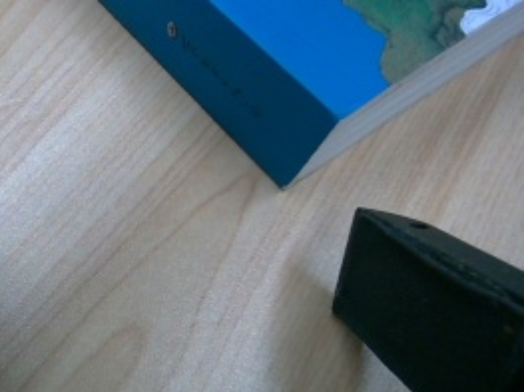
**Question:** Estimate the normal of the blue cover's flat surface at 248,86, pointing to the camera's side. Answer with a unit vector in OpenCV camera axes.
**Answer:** (-0.69, 0.50, -0.53)

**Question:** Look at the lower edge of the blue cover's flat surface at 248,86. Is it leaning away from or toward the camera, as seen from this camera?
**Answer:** Away

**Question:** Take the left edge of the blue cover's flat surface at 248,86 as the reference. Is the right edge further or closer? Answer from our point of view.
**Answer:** Closer

